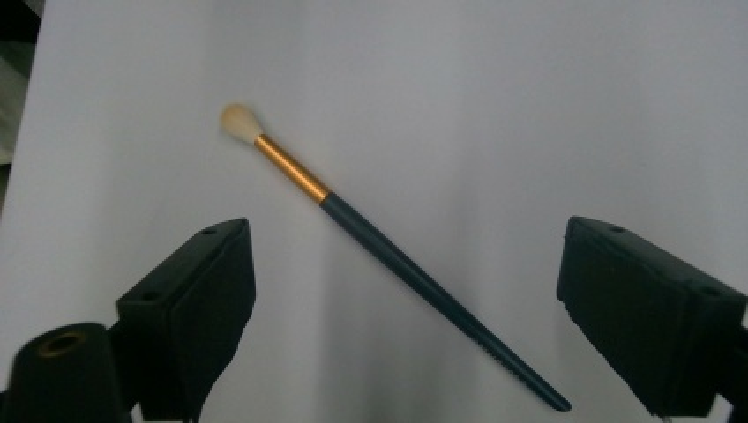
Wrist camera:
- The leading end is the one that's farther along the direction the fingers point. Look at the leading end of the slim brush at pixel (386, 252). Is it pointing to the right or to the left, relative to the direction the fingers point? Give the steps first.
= Ends: left (223, 109); right (568, 411)
Axis, right to left (right, down, forward): [-0.75, -0.65, 0.11]
Fingers: [-0.01, -0.31, 0.95]
Result: to the left
